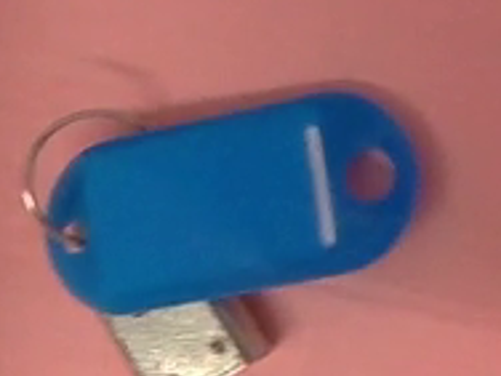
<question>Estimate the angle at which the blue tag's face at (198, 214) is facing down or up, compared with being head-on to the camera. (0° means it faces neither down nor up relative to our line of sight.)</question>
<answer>up by 1°</answer>
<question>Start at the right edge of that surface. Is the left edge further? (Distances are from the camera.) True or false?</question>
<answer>true</answer>
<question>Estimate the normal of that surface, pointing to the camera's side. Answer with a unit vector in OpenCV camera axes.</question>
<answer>x=-0.37, y=-0.03, z=-0.93</answer>
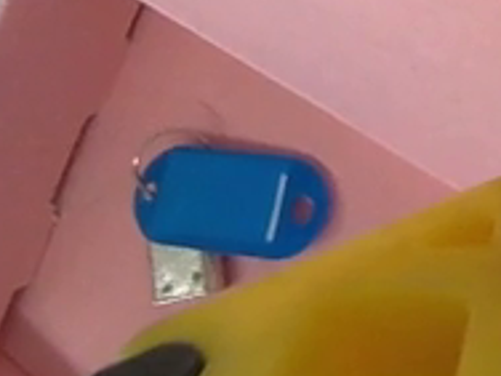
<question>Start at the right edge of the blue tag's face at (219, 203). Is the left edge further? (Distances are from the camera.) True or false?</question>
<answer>true</answer>
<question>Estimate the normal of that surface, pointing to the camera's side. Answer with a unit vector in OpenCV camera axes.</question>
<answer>x=-0.53, y=-0.01, z=-0.84</answer>
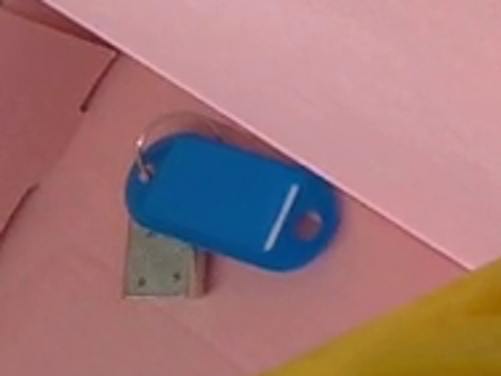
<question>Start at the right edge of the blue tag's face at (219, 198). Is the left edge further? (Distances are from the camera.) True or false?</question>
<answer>true</answer>
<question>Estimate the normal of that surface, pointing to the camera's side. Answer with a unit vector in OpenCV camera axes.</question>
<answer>x=-0.37, y=-0.15, z=-0.92</answer>
